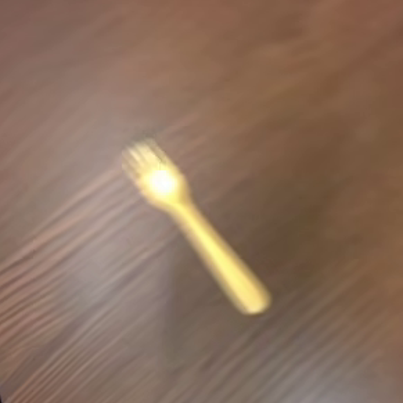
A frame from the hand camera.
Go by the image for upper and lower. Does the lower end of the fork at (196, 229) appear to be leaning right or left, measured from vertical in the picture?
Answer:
Right
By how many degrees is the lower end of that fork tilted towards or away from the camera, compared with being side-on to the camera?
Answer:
0 degrees
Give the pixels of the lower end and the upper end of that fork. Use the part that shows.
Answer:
(260, 313) and (131, 145)
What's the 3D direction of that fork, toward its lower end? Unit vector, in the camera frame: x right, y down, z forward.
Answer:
[0.61, 0.79, -0.04]
